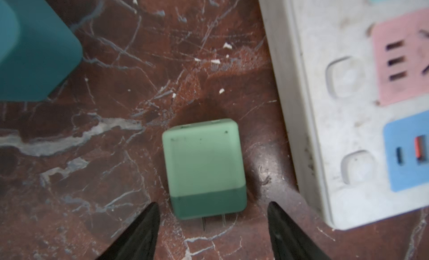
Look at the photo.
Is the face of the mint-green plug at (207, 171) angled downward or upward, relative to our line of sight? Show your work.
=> Normal (right, down, forward): [-0.01, 0.19, -0.98]
Result: Downward
